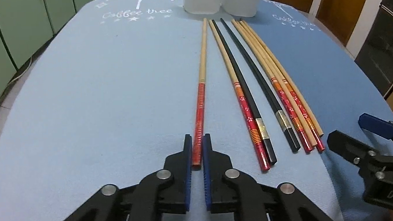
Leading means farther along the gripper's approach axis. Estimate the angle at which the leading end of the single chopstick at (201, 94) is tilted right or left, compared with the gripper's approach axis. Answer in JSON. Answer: {"direction": "right", "degrees": 5}
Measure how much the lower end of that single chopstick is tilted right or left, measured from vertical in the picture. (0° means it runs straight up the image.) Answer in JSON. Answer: {"direction": "left", "degrees": 4}
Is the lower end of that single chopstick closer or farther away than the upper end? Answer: Closer.
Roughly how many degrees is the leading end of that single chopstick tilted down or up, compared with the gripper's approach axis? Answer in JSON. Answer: {"direction": "up", "degrees": 32}
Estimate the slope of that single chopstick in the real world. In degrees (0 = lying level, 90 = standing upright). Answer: 0 degrees.
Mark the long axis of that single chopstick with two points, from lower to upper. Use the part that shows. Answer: (196, 169) and (205, 18)
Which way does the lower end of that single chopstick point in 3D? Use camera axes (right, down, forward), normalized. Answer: (-0.06, 0.79, -0.61)
